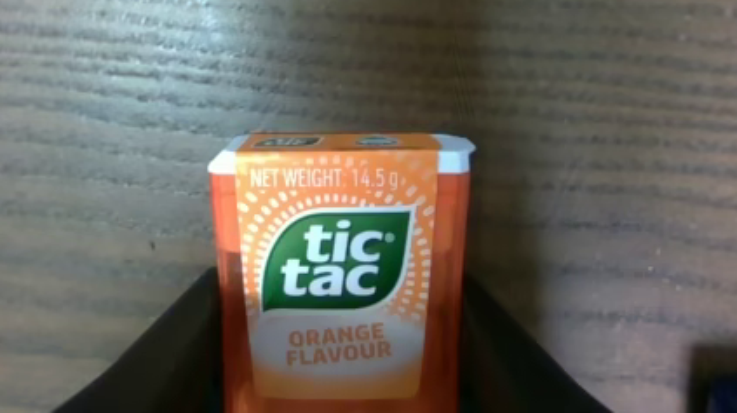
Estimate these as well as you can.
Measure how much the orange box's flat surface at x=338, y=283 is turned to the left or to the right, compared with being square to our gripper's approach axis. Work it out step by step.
Normal (right, down, forward): x=0.07, y=0.29, z=-0.95
Fingers: x=0.01, y=-0.60, z=0.80
Result: right by 4 deg
